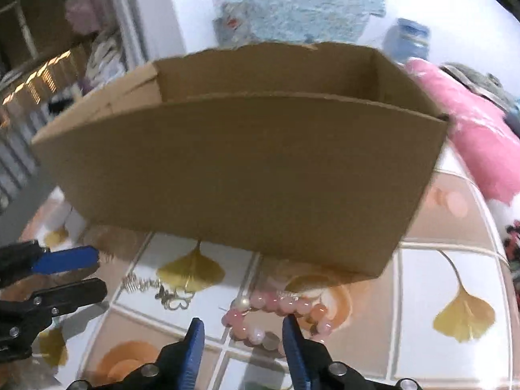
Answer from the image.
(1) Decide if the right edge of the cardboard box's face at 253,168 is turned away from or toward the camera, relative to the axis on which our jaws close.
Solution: Toward the camera.
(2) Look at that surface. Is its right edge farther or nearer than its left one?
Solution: Nearer.
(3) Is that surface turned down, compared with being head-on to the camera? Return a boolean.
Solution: True
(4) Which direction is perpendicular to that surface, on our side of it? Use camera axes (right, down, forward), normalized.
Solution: x=-0.27, y=0.69, z=-0.67
